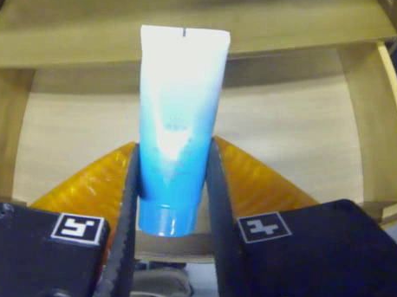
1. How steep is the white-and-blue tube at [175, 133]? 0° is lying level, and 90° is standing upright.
34°
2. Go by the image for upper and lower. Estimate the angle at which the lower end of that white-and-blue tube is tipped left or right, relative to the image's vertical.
Left by 5°
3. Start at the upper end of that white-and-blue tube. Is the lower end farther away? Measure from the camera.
Yes
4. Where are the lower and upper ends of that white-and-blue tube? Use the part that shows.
[166, 236] and [183, 27]
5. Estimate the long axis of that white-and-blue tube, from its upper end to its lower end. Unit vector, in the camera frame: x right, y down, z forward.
[-0.08, 0.90, 0.43]
